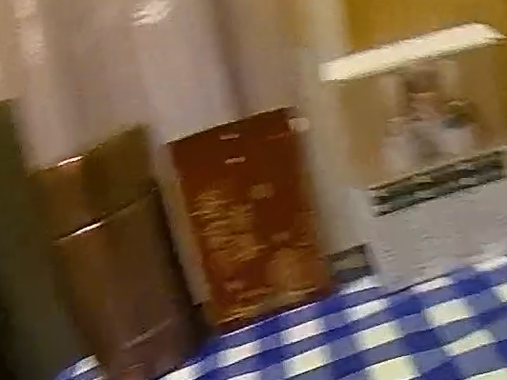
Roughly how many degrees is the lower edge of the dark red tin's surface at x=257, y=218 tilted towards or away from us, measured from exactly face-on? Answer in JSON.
{"direction": "away", "degrees": 15}

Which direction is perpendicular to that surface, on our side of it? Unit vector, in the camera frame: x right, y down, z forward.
x=-0.01, y=0.21, z=-0.98

